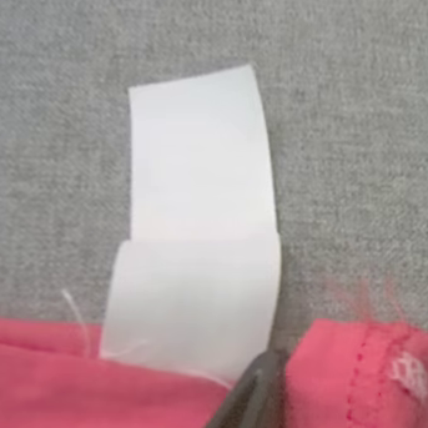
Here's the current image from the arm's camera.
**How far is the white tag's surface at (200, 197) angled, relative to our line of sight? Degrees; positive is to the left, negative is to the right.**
8

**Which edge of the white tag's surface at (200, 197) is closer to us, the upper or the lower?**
the lower edge

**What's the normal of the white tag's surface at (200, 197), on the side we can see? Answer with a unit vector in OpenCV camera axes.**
x=-0.10, y=-0.54, z=-0.84

